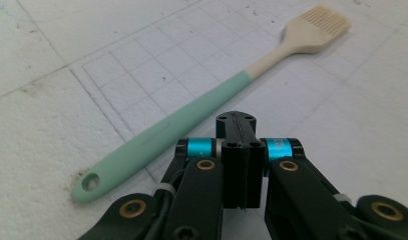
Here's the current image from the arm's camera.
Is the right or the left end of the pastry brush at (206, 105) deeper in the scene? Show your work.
Ends: right (342, 9); left (72, 199)
Axis, left to right (right, down, forward): x=0.76, y=-0.56, z=0.33
Result: right
